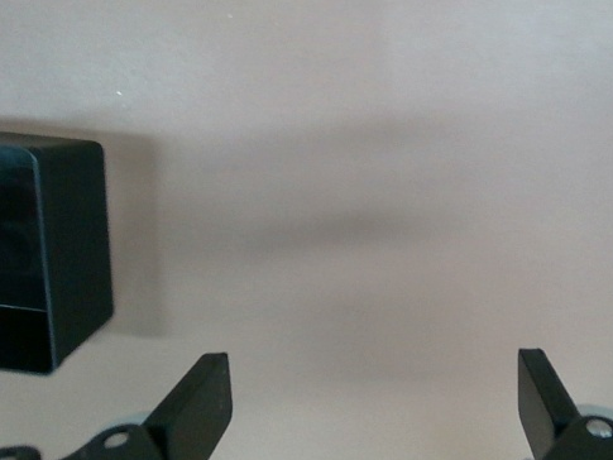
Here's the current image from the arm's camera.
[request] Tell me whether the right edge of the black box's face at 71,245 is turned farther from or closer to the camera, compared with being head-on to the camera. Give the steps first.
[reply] Normal (right, down, forward): (0.98, 0.08, -0.17)
Result: farther from the camera
